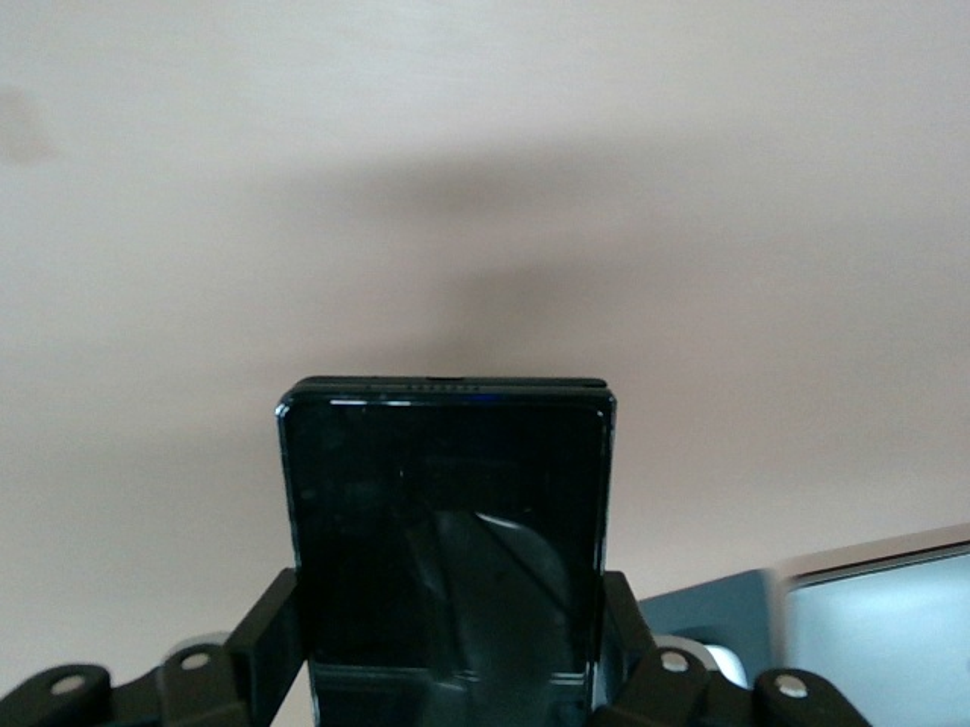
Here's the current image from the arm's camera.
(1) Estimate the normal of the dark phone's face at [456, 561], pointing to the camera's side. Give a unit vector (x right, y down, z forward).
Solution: [-0.02, 0.26, -0.97]
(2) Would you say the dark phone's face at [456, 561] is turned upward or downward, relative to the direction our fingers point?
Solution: Downward
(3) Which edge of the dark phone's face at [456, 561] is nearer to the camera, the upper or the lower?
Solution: The upper edge
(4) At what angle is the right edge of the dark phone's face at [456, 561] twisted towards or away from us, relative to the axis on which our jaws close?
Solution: Towards us by 1°
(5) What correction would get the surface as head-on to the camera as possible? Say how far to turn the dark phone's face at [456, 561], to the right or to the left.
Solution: Turn it to the right by 4°
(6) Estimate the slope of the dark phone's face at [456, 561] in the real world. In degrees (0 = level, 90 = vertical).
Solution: 10°
